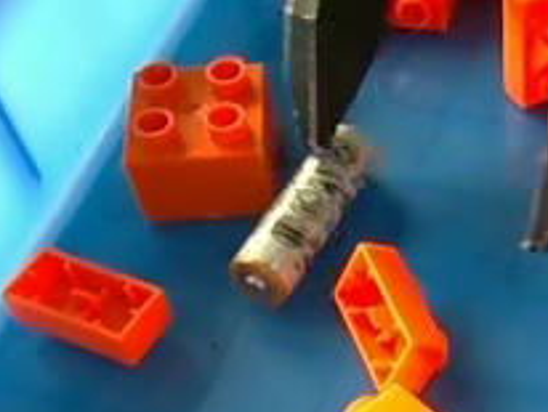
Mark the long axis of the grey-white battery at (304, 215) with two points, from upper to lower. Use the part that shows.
(362, 136) and (248, 294)
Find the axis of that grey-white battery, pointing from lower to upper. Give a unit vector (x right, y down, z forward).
(0.49, -0.63, 0.60)
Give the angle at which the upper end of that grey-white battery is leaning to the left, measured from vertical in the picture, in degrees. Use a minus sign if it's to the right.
-36
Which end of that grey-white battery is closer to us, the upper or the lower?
The lower end.
